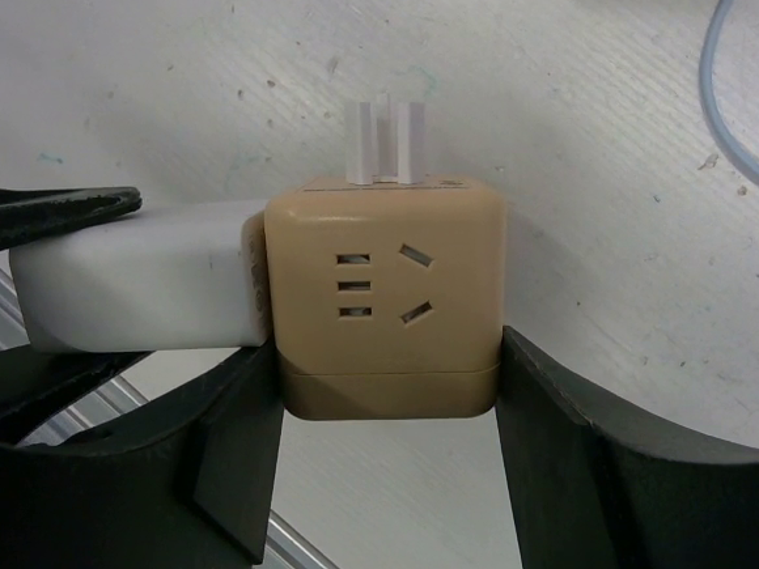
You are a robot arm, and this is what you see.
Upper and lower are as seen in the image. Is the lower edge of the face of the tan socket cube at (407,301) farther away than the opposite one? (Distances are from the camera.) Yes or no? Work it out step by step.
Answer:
Normal (right, down, forward): [-0.01, 0.28, -0.96]
Result: yes
